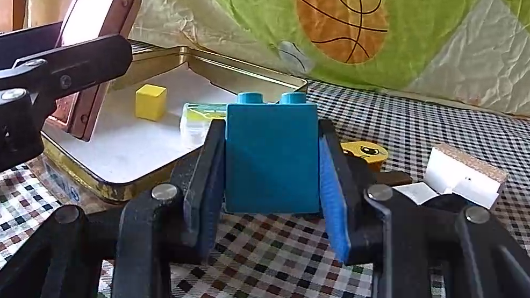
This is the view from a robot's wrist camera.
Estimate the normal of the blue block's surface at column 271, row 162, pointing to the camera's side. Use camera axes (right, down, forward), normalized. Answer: [-0.04, 0.06, -1.00]
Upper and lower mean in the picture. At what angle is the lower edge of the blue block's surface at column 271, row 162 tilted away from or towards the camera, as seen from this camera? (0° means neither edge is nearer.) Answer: away from the camera by 6 deg
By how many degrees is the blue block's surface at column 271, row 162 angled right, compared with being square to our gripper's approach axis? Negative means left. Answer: -2
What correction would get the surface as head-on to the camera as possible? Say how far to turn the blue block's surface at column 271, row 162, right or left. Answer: turn it right by 1 deg
